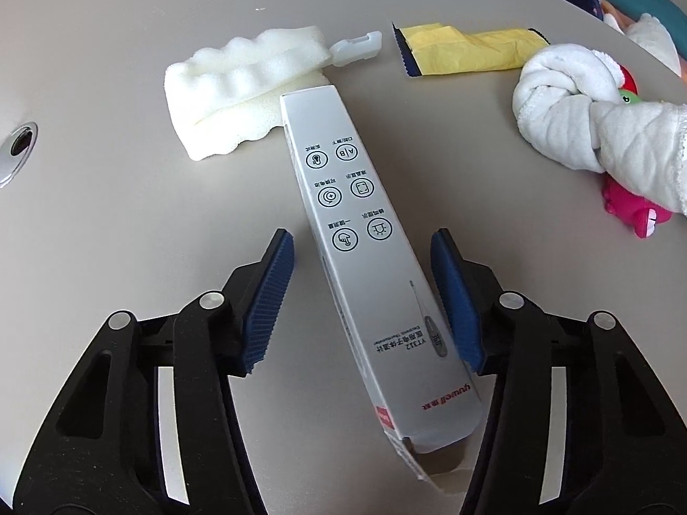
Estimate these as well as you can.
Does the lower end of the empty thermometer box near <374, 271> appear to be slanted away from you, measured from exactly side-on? no
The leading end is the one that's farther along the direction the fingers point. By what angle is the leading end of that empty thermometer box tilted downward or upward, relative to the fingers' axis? 39° upward
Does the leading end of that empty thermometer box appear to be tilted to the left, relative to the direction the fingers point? yes
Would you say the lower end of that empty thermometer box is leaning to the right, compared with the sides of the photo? yes
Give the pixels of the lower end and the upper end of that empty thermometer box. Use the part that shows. <449, 449> and <305, 85>
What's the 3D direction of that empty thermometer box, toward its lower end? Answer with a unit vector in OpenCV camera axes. [0.31, 0.89, -0.33]
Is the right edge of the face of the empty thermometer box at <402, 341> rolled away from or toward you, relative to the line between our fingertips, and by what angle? 2° away from me
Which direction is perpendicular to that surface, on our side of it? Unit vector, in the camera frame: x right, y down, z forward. [0.00, -0.38, -0.93]
